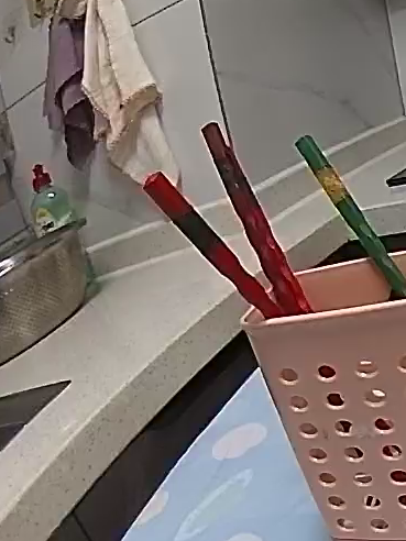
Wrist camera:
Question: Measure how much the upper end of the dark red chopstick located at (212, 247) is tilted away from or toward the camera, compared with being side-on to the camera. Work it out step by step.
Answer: Ends: upper (147, 177); lower (278, 318)
Axis, lower to upper (right, down, forward): x=-0.67, y=-0.66, z=-0.34
Result: Toward by 20 degrees

